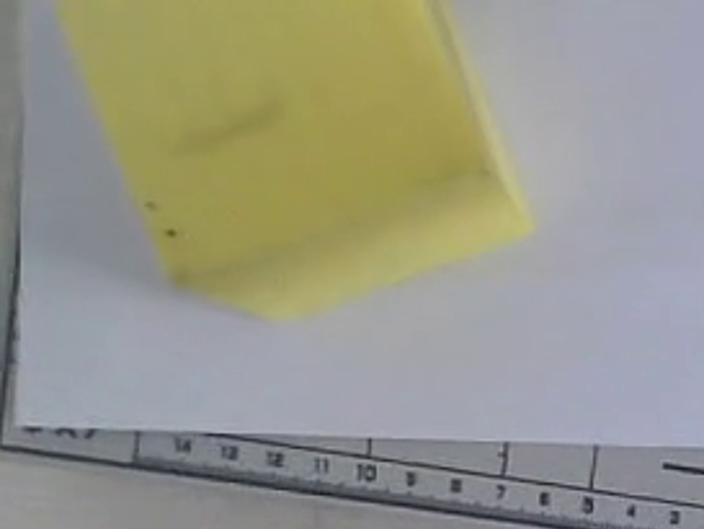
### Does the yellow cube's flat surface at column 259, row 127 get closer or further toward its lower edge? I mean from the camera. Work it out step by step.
Normal (right, down, forward): x=-0.29, y=-0.10, z=-0.95
Result: closer

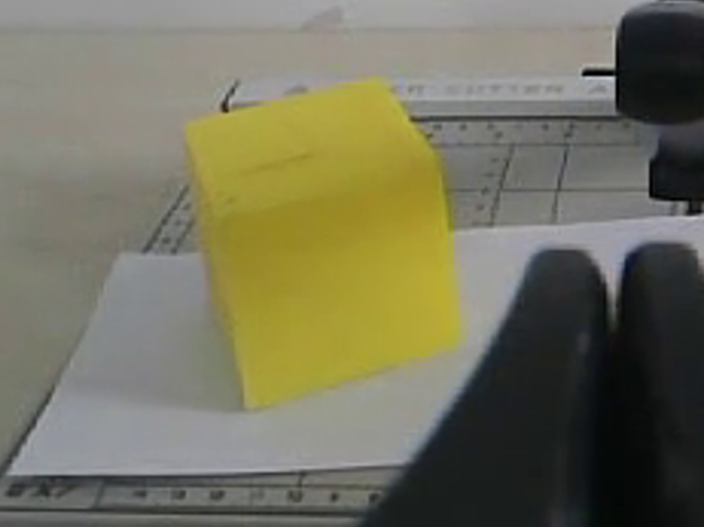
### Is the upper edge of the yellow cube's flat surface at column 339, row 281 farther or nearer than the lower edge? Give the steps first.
Normal (right, down, forward): x=0.26, y=0.51, z=-0.82
Result: nearer

